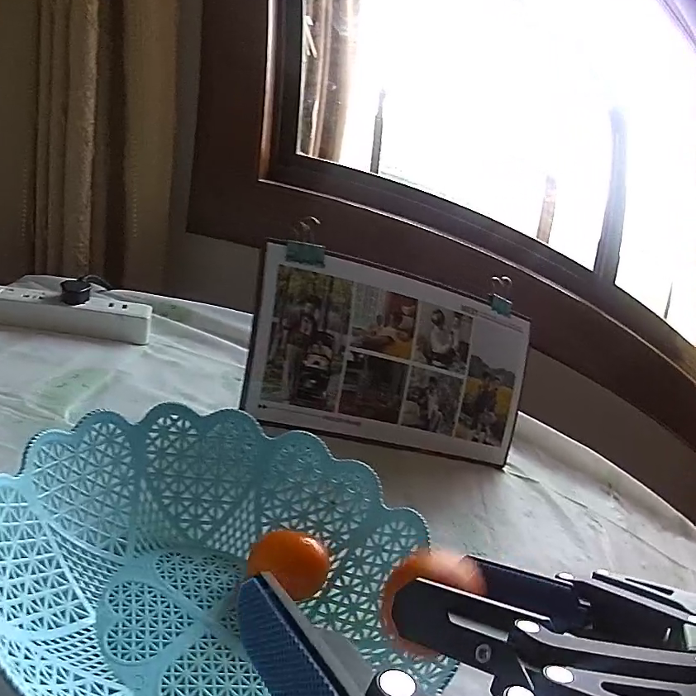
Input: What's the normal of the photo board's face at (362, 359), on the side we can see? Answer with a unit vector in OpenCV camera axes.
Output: (0.39, 0.08, -0.92)
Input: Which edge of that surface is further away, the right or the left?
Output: the right edge
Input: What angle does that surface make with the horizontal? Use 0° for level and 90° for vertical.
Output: 72 degrees
